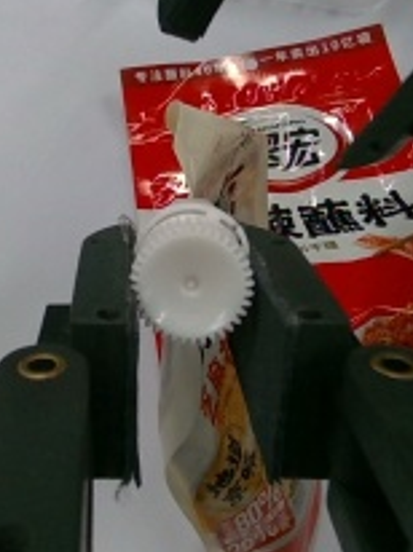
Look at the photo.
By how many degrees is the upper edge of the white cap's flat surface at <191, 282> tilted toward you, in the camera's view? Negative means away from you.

12

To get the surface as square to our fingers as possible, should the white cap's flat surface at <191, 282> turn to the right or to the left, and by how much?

Turn it 1° right.

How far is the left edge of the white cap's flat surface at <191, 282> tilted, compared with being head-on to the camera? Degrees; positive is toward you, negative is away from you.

5

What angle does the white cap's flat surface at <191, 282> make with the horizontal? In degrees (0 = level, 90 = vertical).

46°.

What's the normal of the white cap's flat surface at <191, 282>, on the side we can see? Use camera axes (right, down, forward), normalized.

x=0.12, y=0.19, z=-0.98

